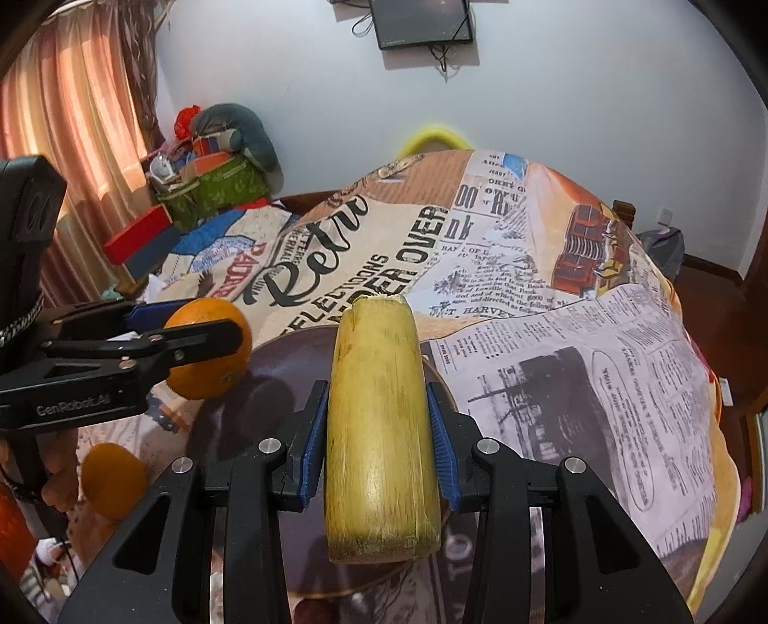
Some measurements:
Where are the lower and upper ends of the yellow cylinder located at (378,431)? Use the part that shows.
(383,563) and (374,296)

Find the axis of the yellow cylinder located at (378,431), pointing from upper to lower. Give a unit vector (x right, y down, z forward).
(0.05, 0.75, -0.66)

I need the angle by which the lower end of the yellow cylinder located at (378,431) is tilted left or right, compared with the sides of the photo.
2 degrees right

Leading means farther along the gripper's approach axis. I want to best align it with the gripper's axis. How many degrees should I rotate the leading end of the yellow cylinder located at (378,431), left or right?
turn it 2 degrees right

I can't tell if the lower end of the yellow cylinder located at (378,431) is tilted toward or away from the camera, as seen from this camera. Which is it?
toward

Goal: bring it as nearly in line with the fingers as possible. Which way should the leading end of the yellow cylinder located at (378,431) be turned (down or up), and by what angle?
turn it 35 degrees down

